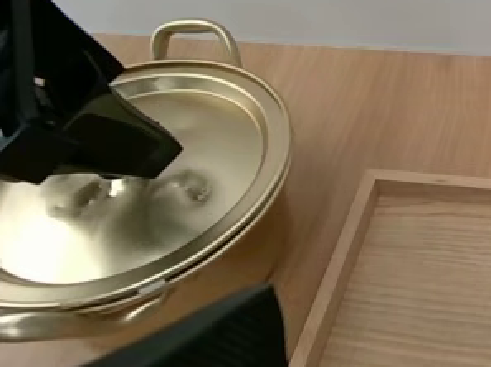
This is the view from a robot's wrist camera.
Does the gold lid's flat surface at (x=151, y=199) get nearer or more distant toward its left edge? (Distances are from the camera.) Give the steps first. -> Normal (right, down, forward): (-0.27, -0.68, -0.68)
Result: More distant.
